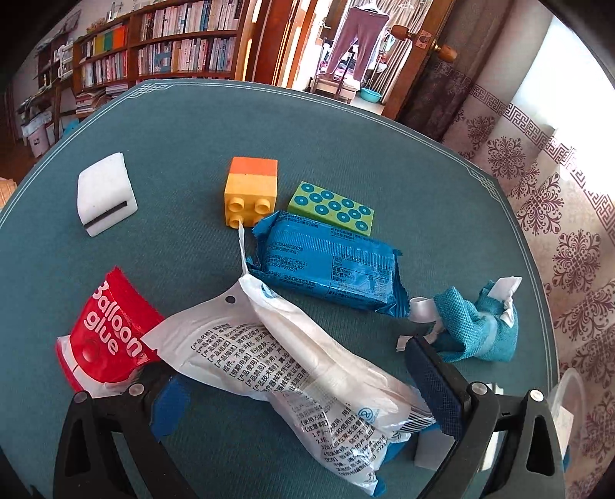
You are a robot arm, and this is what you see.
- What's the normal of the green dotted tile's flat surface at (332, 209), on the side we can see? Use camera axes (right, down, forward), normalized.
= [0.22, -0.55, -0.80]
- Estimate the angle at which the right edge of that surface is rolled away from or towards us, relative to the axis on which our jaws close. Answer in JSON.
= {"direction": "away", "degrees": 12}
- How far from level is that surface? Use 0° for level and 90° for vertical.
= 0 degrees
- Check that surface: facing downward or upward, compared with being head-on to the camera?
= up
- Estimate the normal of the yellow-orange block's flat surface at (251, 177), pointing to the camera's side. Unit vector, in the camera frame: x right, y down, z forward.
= [0.23, -0.53, -0.82]
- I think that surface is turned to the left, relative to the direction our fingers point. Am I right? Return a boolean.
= false
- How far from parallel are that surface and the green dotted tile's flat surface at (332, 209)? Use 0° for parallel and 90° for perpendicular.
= 2 degrees
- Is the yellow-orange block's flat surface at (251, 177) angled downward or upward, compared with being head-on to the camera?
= up
